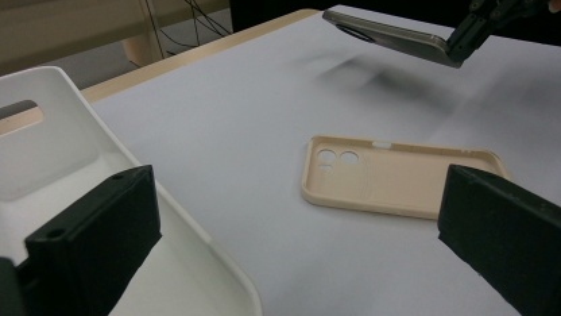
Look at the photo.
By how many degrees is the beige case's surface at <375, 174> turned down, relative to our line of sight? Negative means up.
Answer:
-46
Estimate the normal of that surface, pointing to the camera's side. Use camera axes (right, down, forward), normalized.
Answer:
[-0.02, -0.74, -0.67]
